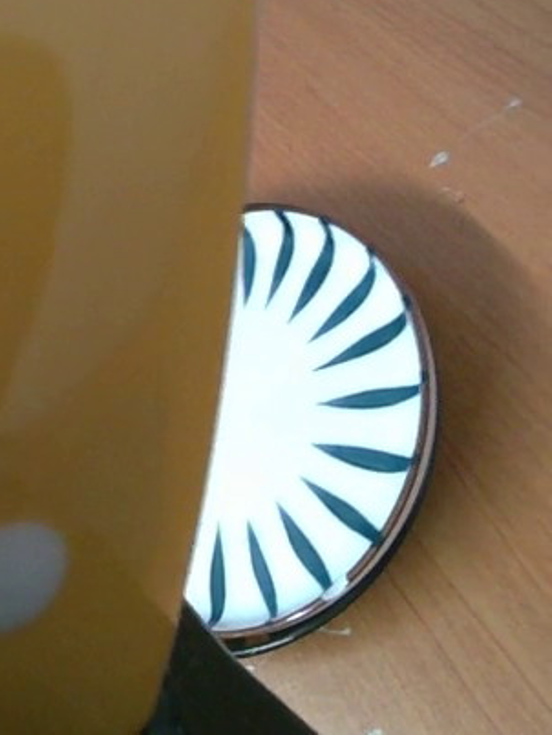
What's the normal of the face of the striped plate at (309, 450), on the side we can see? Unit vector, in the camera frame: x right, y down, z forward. (-0.62, -0.29, -0.73)
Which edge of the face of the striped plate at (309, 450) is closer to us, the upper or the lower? lower
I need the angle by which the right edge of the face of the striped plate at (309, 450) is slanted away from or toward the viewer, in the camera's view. 37 degrees toward
